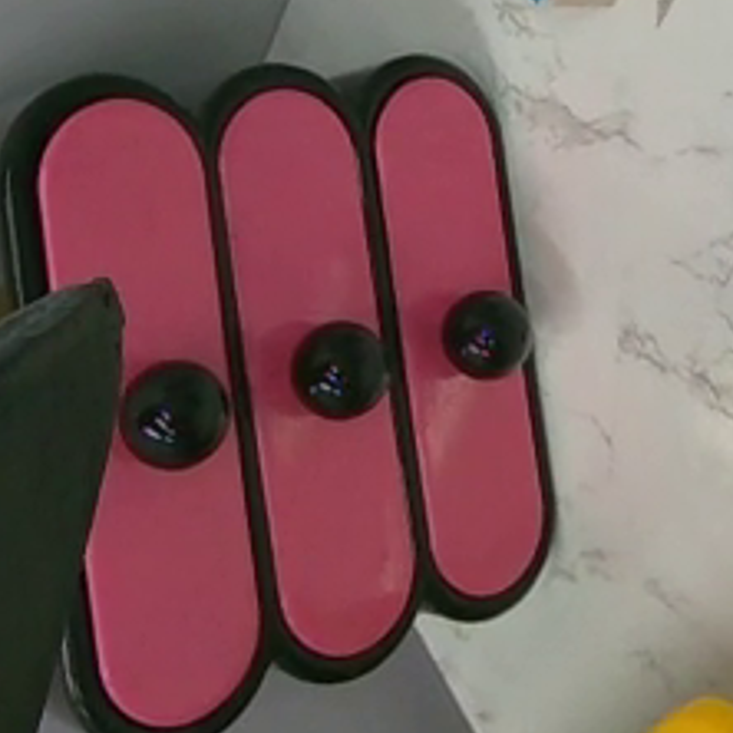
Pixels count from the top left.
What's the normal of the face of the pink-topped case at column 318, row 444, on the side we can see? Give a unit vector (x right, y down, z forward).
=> [0.59, 0.03, -0.81]
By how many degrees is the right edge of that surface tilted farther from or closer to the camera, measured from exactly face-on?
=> farther from the camera by 34 degrees
